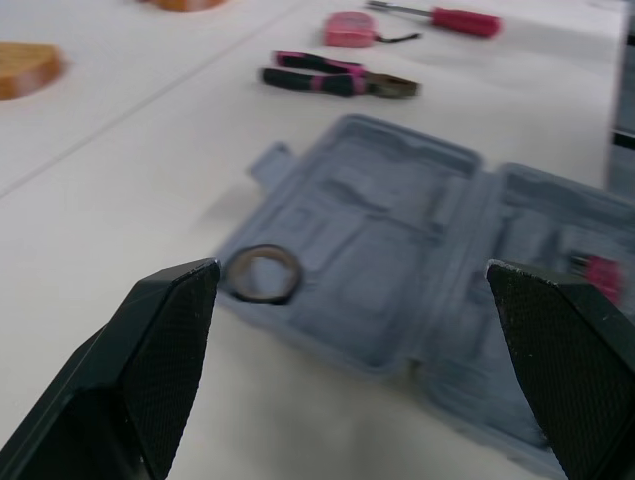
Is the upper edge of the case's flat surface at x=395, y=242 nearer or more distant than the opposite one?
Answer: More distant.
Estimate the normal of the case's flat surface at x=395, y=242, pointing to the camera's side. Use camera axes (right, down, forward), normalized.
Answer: [0.00, -0.65, -0.76]
